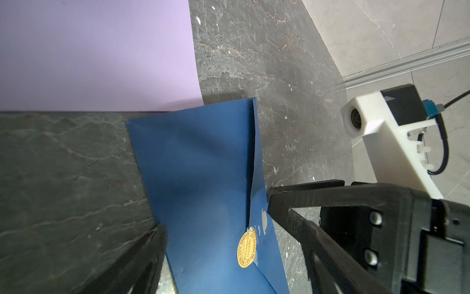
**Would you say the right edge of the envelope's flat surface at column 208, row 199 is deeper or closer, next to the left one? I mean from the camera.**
Deeper.

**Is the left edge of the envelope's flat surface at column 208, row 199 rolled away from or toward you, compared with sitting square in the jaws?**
Toward me.

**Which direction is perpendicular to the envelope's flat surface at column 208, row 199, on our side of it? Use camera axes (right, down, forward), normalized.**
[0.70, -0.06, -0.71]

